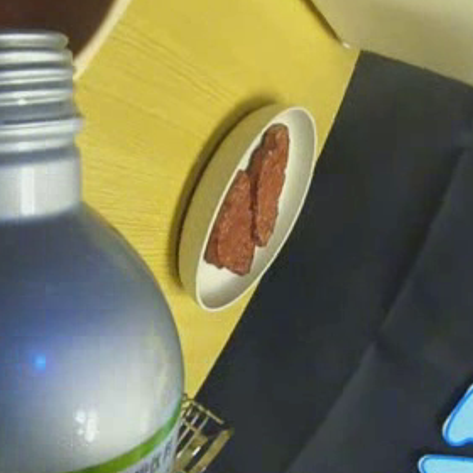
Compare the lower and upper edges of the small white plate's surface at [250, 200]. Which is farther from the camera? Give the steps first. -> Normal (right, down, forward): x=0.85, y=0.37, z=-0.38
Result: lower
